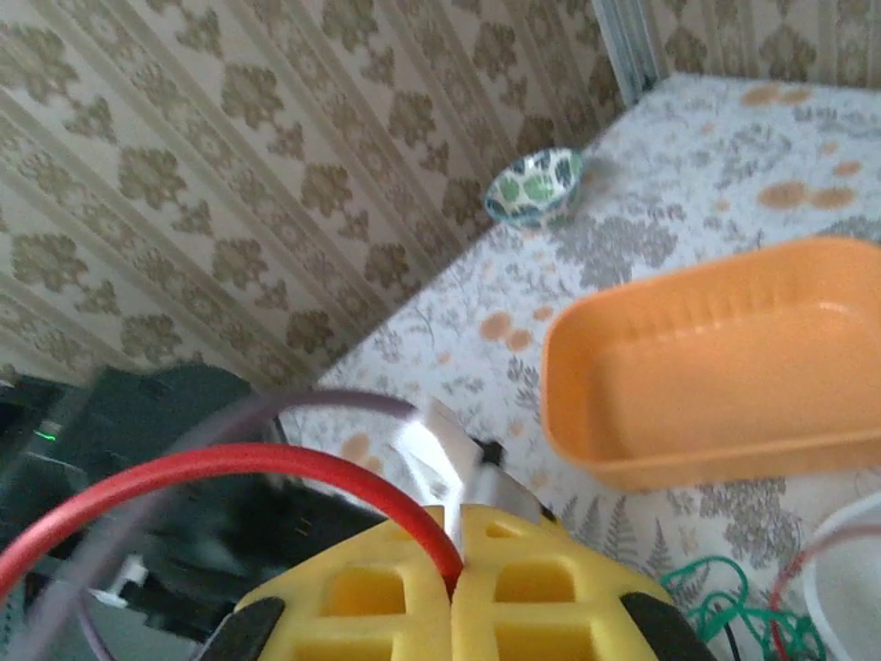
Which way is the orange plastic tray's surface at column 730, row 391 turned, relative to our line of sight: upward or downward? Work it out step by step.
Normal (right, down, forward): [-0.49, -0.60, -0.62]
Result: up
